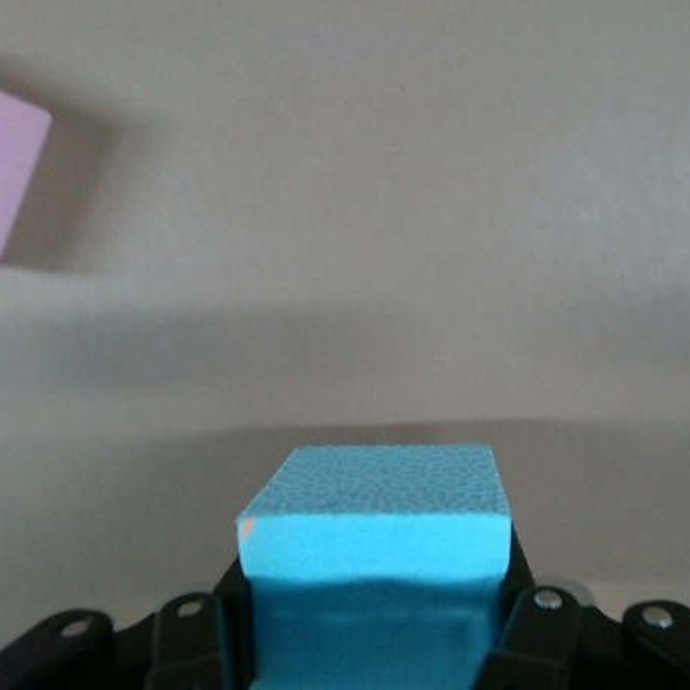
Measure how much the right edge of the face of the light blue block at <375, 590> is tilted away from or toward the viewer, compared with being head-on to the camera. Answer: Toward by 6 degrees.
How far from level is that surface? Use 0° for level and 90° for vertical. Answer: 3 degrees.
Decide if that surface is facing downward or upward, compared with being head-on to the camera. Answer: Down.
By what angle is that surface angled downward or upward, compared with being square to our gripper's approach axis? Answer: Down by 2 degrees.
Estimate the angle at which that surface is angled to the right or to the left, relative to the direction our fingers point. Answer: Left by 1 degree.
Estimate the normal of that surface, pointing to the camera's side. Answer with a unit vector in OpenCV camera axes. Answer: (-0.15, 0.18, -0.97)
